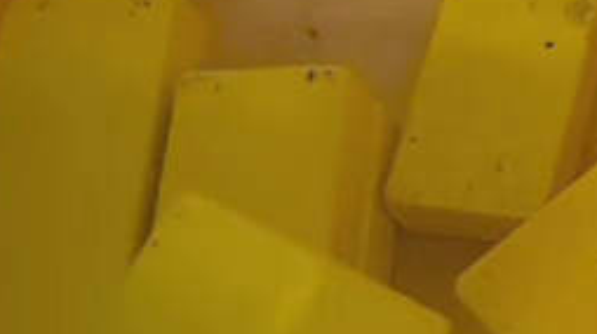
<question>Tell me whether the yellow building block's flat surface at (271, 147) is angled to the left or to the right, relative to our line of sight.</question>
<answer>to the left</answer>
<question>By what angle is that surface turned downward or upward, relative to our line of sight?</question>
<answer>21° upward</answer>
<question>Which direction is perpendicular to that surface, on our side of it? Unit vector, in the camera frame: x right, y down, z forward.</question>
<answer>(-0.36, -0.32, -0.87)</answer>
